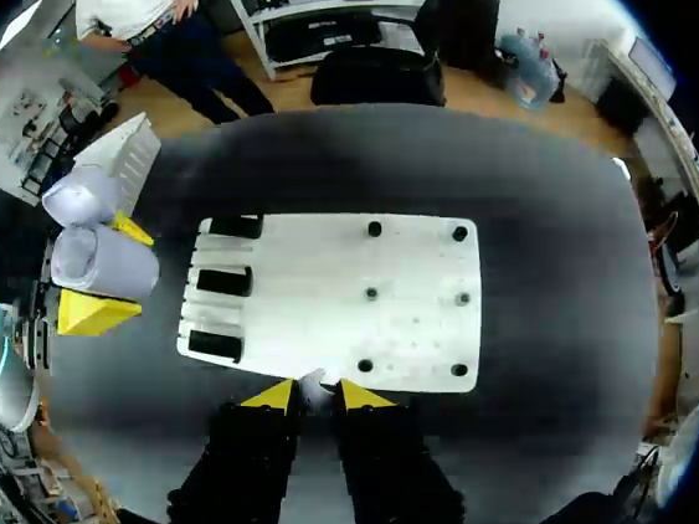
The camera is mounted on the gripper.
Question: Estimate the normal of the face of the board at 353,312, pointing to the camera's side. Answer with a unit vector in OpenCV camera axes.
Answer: x=-0.10, y=-0.31, z=-0.95

